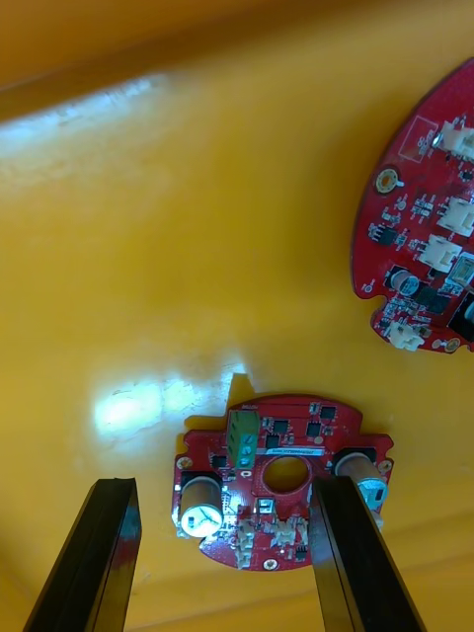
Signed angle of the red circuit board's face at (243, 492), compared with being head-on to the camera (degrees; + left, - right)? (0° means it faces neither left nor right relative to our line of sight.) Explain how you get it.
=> Normal (right, down, forward): x=0.08, y=0.37, z=-0.93
Result: -8
